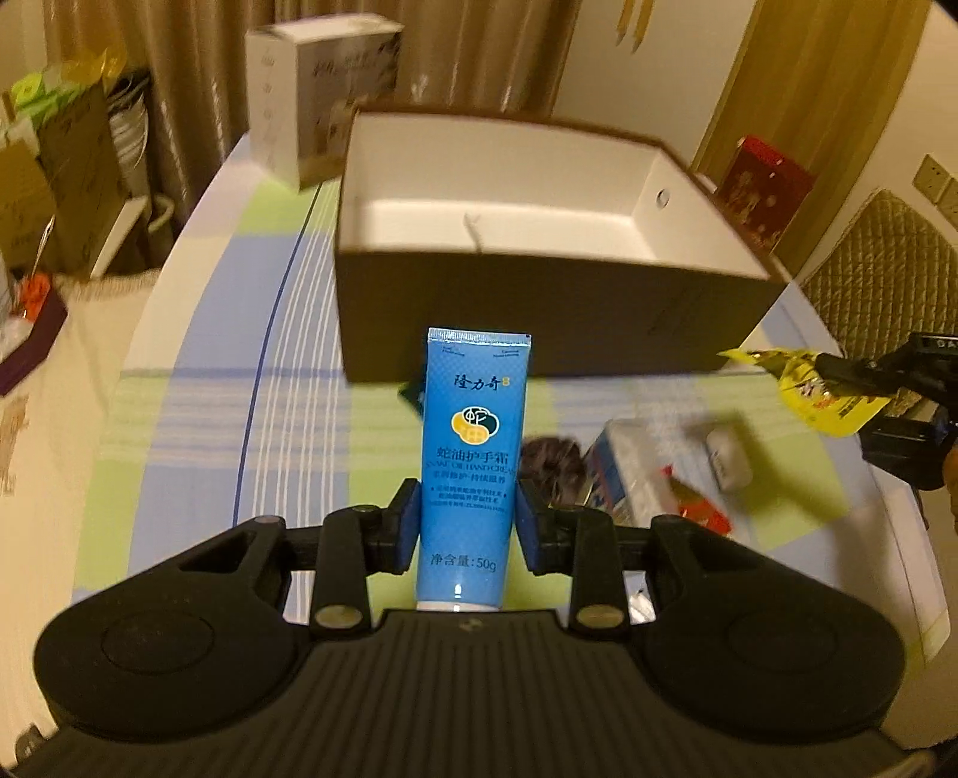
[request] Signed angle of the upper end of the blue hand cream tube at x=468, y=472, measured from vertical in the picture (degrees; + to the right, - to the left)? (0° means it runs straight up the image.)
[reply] 6
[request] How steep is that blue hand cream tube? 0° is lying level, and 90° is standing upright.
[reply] 38°
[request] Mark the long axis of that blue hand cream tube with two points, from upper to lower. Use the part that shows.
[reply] x=482, y=330 and x=454, y=613
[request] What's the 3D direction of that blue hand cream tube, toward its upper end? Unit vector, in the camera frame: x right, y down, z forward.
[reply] x=0.10, y=-0.99, z=-0.04
